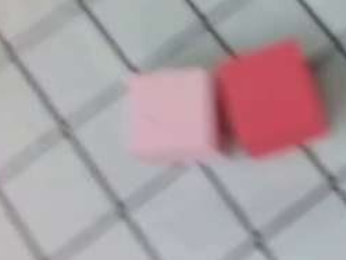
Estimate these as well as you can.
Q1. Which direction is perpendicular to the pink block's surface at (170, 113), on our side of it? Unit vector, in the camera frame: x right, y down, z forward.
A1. x=-0.32, y=-0.16, z=-0.93

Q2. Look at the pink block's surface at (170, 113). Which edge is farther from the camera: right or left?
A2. left

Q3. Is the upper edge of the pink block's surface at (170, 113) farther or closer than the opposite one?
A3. farther

